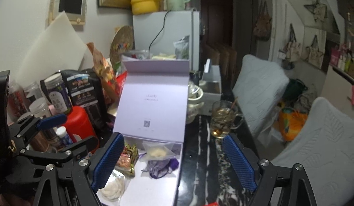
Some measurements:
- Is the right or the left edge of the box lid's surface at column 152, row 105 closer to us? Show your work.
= Normal (right, down, forward): (-0.10, -0.35, -0.93)
Result: The right edge
